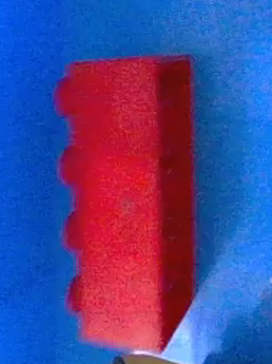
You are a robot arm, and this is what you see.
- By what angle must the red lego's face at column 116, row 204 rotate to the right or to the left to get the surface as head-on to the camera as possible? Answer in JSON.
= {"turn": "right", "degrees": 21}
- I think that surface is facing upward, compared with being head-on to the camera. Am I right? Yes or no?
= no
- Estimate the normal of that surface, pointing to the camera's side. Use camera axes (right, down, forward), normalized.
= [-0.33, 0.16, -0.93]
